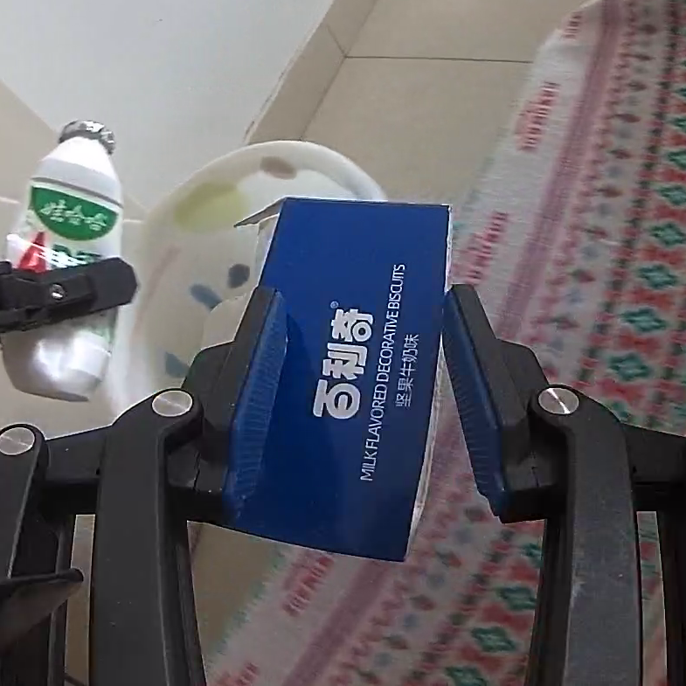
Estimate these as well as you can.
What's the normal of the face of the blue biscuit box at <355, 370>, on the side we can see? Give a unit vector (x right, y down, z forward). (-0.13, -0.34, -0.93)
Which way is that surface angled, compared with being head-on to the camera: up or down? Up
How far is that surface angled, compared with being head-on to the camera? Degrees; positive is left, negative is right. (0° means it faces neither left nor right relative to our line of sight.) 7
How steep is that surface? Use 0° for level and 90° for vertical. 16°
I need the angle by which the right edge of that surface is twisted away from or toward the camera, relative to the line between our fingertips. 6° toward
